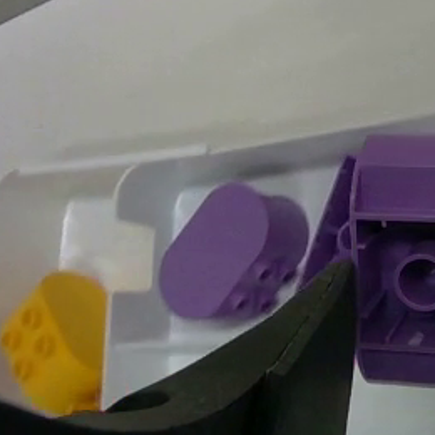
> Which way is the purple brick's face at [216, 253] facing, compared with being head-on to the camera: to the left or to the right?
Left
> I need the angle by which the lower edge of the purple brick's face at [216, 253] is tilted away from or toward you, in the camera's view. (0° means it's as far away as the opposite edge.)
6° toward
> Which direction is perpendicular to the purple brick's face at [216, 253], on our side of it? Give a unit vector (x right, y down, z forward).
(-0.63, -0.12, -0.76)
